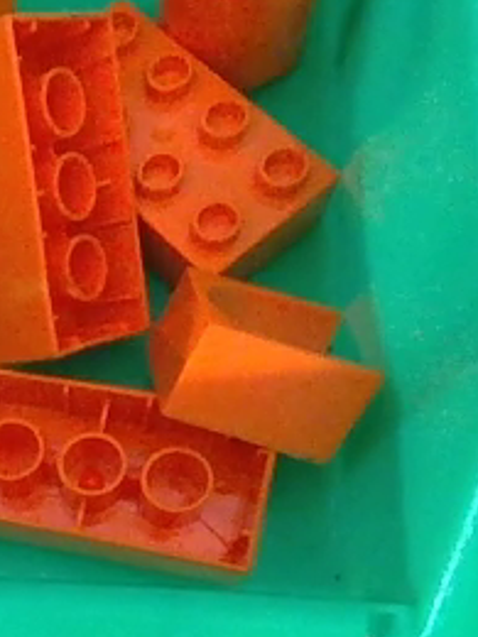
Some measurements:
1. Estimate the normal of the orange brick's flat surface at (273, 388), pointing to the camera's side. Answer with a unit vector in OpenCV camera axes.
x=0.06, y=0.51, z=-0.86
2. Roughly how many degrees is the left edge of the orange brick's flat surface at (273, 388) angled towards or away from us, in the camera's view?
towards us by 5°
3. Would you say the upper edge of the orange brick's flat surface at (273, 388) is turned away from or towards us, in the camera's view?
towards us
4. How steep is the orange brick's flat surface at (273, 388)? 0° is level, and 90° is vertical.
51°
